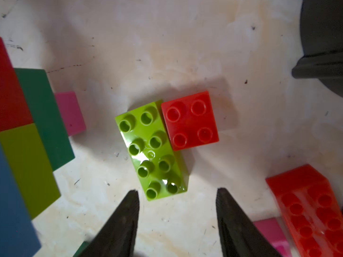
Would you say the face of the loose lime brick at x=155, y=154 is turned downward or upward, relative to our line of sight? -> downward
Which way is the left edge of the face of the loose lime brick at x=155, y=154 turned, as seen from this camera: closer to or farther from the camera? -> farther from the camera
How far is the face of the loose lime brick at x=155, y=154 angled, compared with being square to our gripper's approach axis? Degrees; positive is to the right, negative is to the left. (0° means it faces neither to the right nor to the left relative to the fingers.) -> -9
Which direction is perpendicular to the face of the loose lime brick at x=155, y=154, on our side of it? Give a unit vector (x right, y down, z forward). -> x=-0.17, y=0.25, z=-0.95
